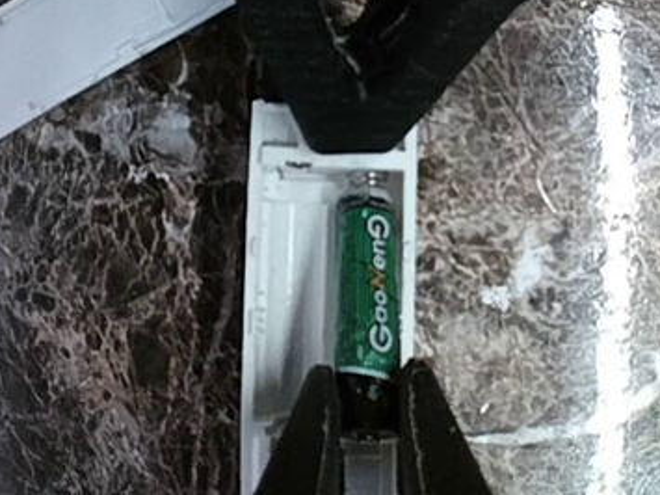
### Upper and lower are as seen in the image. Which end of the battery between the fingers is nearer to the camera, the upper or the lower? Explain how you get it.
Ends: upper (370, 173); lower (366, 438)
Axis, lower to upper (right, down, forward): (0.04, -0.96, 0.28)
Result: the lower end

